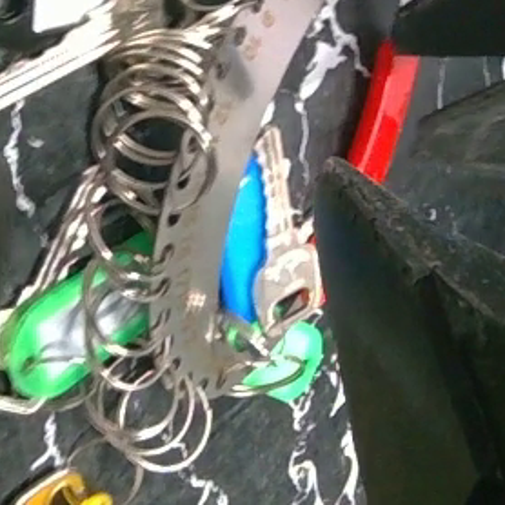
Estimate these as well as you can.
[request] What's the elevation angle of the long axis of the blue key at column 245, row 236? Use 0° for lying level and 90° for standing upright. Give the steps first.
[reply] Ends: lower column 232, row 318; upper column 258, row 157
Axis, upper to lower (right, down, forward): x=-0.17, y=0.97, z=0.17
Up: x=0.71, y=0.35, z=-0.61
Result: 7°
